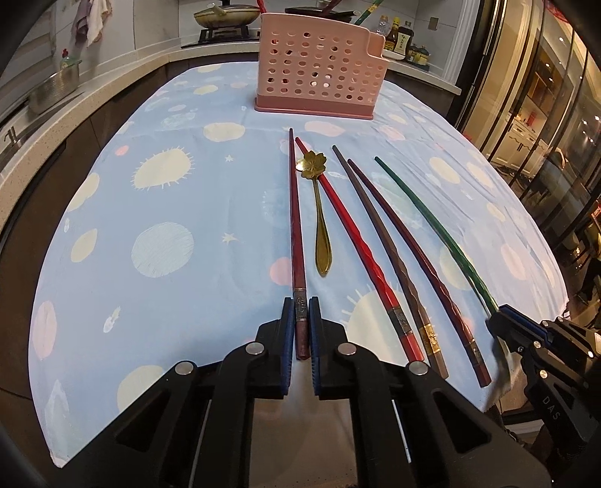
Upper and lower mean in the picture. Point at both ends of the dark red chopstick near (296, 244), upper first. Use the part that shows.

(290, 128) and (303, 359)

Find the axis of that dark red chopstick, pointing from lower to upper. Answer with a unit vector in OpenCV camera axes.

x=-0.06, y=-0.81, z=0.59

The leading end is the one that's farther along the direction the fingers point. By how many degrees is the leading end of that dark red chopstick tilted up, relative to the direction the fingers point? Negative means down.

38

